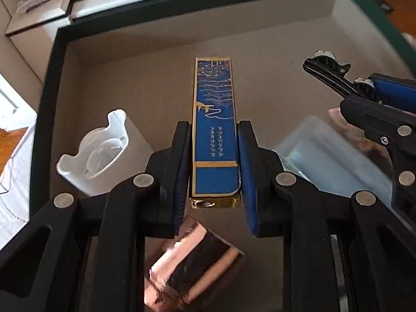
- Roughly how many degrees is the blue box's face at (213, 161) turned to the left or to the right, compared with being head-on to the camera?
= left by 3 degrees
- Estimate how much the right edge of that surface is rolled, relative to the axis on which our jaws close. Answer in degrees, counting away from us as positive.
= -4
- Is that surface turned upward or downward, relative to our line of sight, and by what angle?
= up by 29 degrees
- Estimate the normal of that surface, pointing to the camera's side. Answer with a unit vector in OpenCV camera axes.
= x=-0.06, y=-0.50, z=-0.87
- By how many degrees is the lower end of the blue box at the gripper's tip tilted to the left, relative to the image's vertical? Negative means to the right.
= 0
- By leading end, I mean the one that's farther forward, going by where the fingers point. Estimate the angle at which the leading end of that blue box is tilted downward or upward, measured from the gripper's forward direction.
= up by 27 degrees
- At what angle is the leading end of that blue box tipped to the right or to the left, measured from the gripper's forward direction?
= right by 1 degree
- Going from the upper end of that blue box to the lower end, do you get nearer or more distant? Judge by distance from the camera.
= nearer
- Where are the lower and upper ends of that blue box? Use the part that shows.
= (215, 206) and (214, 57)
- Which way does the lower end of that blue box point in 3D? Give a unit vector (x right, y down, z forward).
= x=-0.01, y=0.89, z=-0.45
